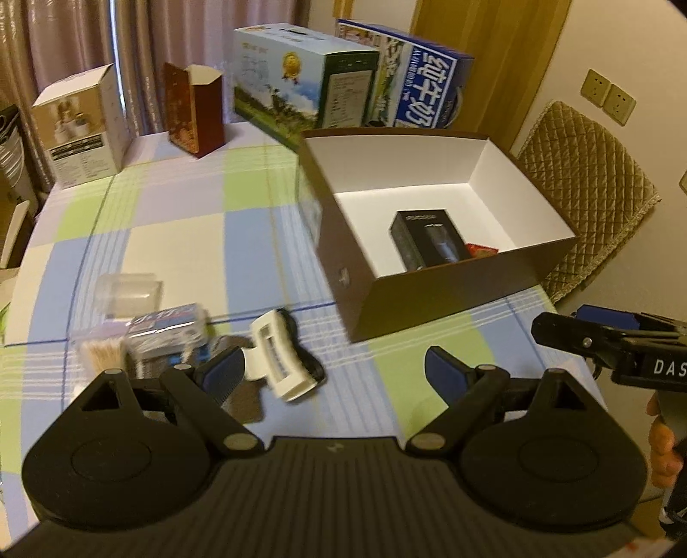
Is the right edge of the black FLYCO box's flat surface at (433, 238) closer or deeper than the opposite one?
deeper

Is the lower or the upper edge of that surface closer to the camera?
lower

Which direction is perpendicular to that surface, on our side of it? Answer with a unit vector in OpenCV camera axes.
[0.15, -0.57, -0.81]

